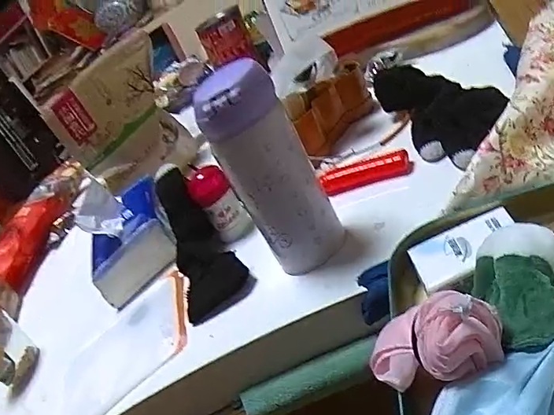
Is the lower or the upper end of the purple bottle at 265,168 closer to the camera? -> Upper.
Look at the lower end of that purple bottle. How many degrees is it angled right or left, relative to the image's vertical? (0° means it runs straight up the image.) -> Right by 27 degrees.
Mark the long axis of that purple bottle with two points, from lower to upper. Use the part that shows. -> 319,268 and 217,69
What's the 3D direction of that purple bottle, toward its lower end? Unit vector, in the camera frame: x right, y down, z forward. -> (0.46, 0.77, 0.45)
